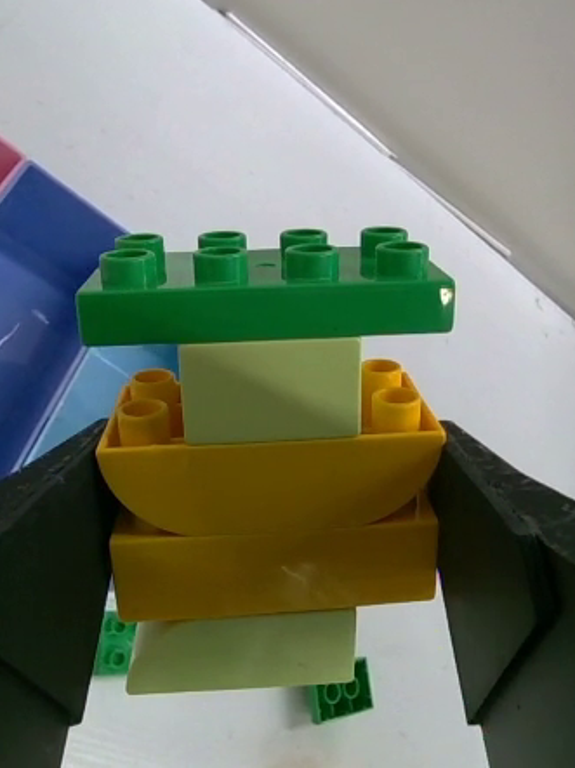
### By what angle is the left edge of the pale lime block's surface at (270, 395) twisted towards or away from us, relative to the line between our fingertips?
5 deg towards us

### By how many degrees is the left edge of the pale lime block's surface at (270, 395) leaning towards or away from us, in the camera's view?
3 deg towards us

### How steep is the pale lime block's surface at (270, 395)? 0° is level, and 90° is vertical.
52 deg

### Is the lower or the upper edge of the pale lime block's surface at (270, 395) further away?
the lower edge

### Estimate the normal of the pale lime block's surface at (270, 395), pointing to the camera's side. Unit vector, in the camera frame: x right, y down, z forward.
[0.07, 0.35, -0.93]

